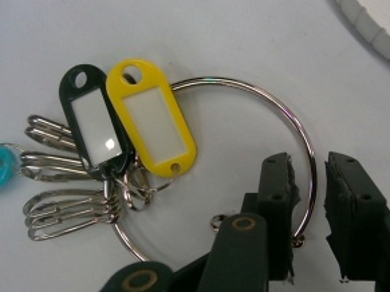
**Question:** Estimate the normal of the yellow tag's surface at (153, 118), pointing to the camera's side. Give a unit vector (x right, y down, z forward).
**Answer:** x=-0.05, y=0.14, z=-0.99

